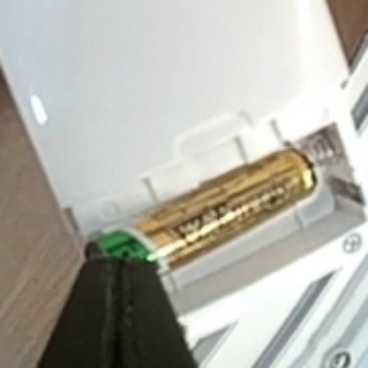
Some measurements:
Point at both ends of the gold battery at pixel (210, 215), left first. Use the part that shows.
(107, 262) and (311, 164)

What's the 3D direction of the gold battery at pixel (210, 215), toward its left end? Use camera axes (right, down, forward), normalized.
[-0.86, 0.40, -0.31]

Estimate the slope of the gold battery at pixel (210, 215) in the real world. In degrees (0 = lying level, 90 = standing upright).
0 degrees

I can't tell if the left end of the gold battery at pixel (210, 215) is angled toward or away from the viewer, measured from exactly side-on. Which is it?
Toward

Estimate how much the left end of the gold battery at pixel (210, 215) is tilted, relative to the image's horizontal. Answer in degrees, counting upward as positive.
-26

